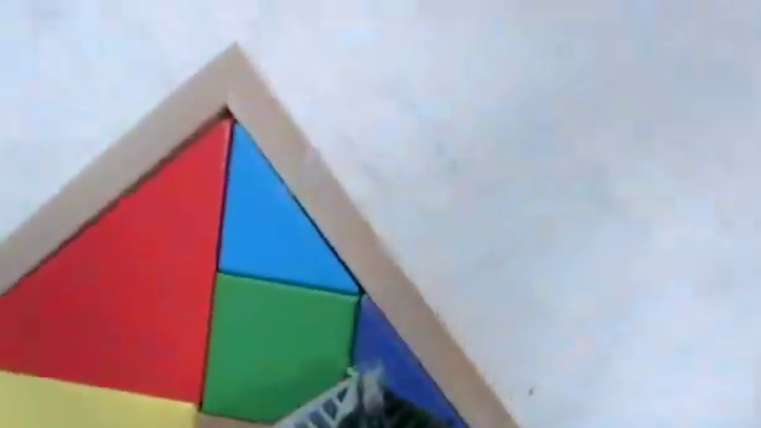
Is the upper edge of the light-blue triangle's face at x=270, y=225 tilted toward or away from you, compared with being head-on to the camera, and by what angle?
1 deg toward.

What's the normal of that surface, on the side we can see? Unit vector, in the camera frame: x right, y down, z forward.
[-0.06, 0.00, -1.00]

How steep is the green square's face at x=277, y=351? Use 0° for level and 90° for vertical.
1 deg.

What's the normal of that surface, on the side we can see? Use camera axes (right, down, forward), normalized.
[-0.06, 0.02, -1.00]

